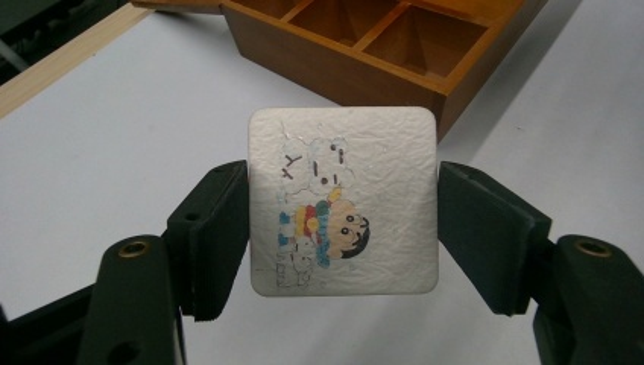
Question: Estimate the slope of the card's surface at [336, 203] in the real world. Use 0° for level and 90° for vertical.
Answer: 32 degrees

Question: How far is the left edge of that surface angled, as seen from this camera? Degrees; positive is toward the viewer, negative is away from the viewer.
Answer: 4

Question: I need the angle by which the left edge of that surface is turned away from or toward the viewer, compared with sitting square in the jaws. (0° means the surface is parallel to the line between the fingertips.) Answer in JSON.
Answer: {"direction": "toward", "degrees": 1}

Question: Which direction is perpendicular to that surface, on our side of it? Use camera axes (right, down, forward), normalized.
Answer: [0.02, -0.01, -1.00]

